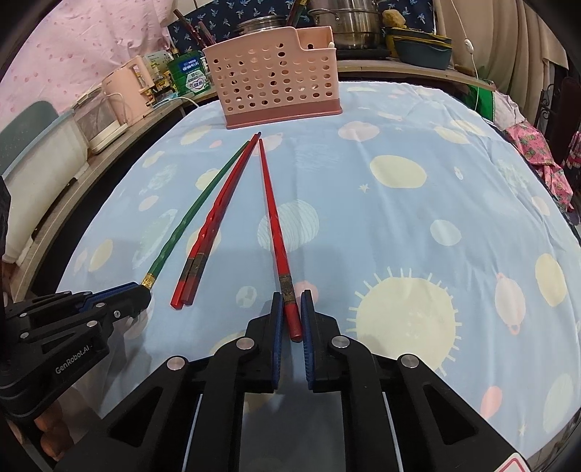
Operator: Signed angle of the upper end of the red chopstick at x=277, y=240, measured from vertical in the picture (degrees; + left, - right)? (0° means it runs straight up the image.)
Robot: 10
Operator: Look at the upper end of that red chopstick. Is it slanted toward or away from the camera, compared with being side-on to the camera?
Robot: away from the camera
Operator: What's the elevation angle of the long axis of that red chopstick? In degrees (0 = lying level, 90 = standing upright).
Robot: 1°
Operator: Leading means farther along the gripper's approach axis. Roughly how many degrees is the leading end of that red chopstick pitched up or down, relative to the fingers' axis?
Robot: up by 35°
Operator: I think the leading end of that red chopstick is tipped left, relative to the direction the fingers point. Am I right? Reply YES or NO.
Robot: YES
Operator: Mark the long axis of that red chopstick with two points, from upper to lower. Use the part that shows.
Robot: x=260, y=139 and x=297, y=342
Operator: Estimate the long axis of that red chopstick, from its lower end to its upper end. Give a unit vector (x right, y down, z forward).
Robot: [-0.17, -0.73, 0.66]
